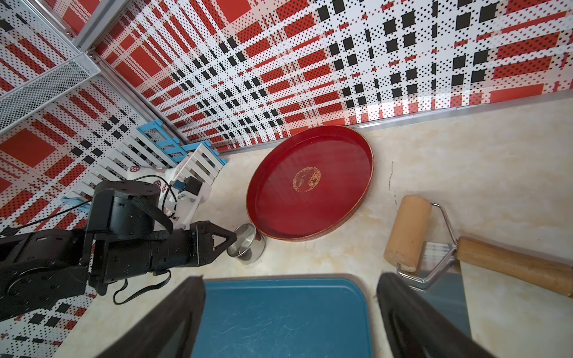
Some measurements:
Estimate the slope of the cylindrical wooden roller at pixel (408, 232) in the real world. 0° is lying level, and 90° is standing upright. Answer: 1°.
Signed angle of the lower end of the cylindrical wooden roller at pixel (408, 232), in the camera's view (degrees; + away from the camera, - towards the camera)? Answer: -25
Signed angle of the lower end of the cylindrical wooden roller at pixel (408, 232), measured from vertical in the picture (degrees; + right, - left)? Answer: -14
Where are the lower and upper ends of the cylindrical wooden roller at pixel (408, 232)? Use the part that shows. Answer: (399, 269) and (417, 196)
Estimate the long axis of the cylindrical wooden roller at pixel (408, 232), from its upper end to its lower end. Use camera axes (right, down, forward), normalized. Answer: [-0.48, 0.78, -0.40]
